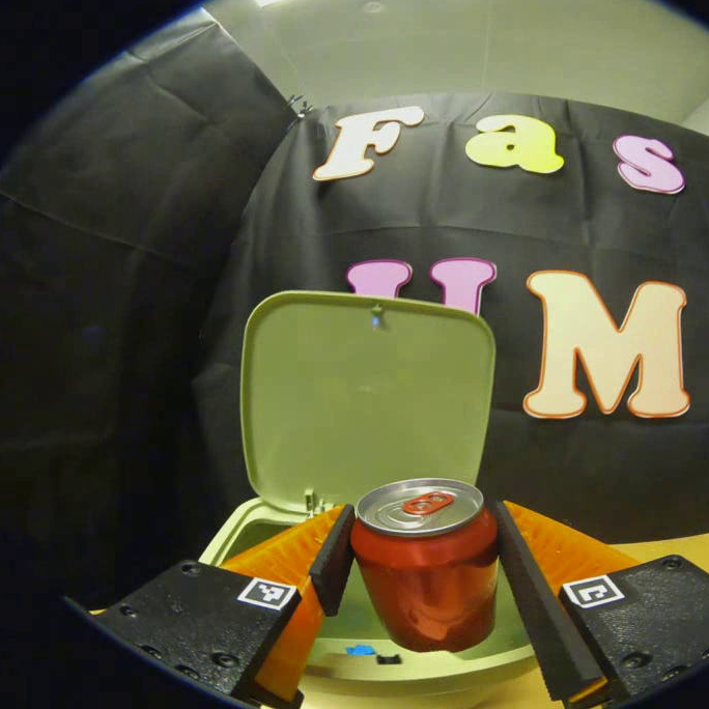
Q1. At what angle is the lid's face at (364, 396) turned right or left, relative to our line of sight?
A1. right by 2°

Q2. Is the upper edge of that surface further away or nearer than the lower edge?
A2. nearer

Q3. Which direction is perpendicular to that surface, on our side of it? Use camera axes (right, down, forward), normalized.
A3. x=0.00, y=0.14, z=-0.99

